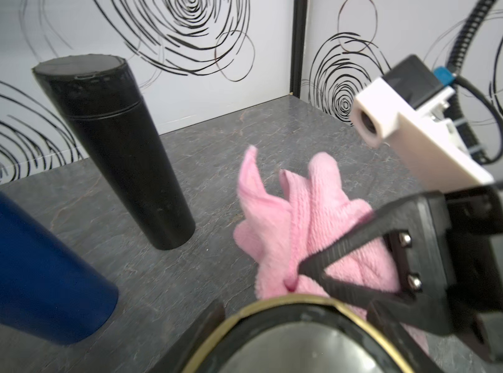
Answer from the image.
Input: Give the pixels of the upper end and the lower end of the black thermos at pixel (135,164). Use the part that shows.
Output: (68,56) and (183,244)
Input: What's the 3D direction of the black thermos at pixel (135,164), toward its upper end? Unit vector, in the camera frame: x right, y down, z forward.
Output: [-0.11, -0.71, -0.69]
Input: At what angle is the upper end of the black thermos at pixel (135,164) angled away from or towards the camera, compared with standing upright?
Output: 0 deg
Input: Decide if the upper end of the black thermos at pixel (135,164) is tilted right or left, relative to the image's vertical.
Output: left
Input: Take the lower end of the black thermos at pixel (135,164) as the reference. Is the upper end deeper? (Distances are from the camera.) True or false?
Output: false
